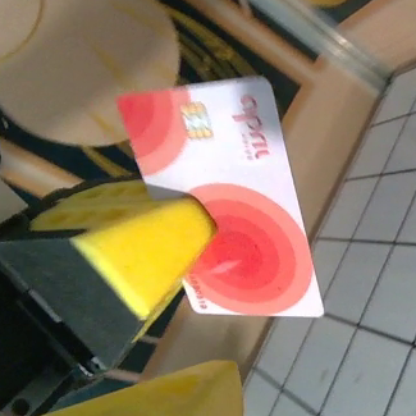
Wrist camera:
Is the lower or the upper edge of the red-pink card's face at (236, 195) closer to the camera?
upper

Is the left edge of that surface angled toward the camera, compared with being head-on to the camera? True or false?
false

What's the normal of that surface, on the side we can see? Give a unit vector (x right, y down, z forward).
x=-0.45, y=0.45, z=-0.77

